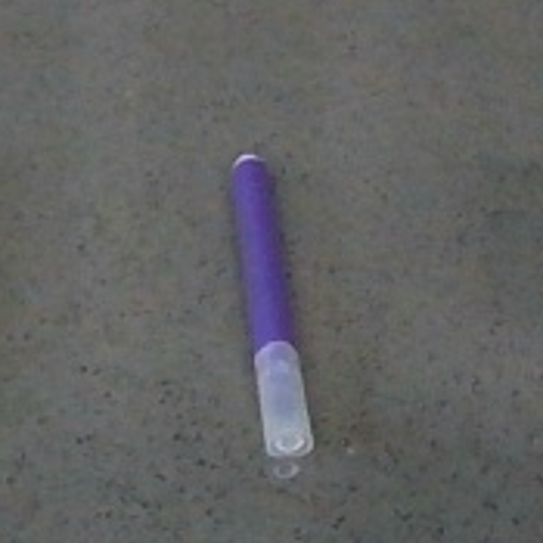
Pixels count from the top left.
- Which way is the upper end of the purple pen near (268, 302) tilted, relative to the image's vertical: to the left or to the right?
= Left.
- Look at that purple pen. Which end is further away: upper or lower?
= Upper.
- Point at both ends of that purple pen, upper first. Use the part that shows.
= (246, 156) and (291, 458)
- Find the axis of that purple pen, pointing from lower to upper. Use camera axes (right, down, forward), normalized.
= x=-0.11, y=-0.71, z=0.70
